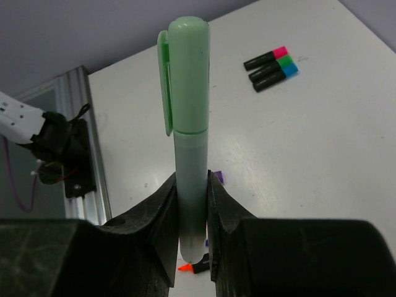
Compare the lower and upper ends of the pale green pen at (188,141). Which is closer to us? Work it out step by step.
Ends: upper (179,17); lower (198,262)
Axis, lower to upper (right, down, forward): (-0.05, -0.87, -0.48)
Result: upper
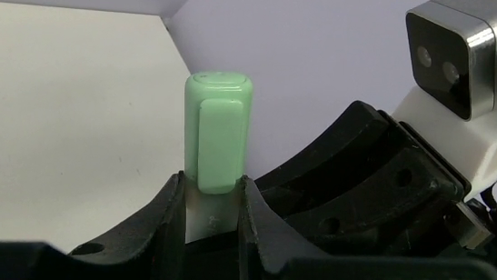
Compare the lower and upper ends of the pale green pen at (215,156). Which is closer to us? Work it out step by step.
Ends: upper (221,71); lower (209,243)
Axis, lower to upper (right, down, forward): (0.10, -0.84, -0.53)
Result: upper
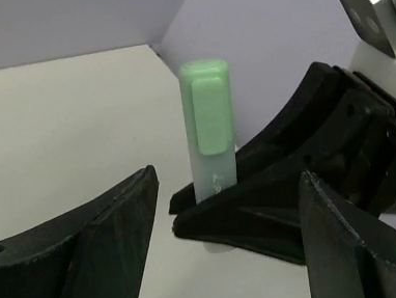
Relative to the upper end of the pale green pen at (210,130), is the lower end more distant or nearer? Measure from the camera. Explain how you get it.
Ends: lower (218,200); upper (202,60)
Axis, upper to lower (right, down, forward): (0.11, 0.78, 0.61)
Result: more distant
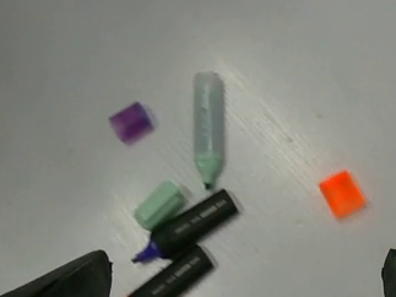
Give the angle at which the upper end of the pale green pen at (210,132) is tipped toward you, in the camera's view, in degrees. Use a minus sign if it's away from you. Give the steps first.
Ends: upper (209,72); lower (210,189)
Axis, lower to upper (right, down, forward): (0.00, -0.95, 0.30)
Result: -19
